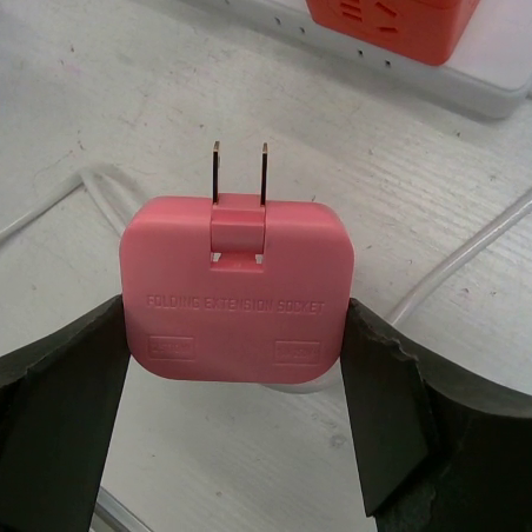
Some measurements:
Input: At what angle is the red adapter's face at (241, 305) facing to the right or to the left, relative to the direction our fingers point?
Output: 0°.
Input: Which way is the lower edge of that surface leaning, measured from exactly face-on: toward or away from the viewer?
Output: Away.
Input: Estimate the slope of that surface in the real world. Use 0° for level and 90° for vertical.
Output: 29°.
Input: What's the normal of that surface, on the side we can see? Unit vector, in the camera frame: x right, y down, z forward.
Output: x=0.02, y=0.39, z=-0.92
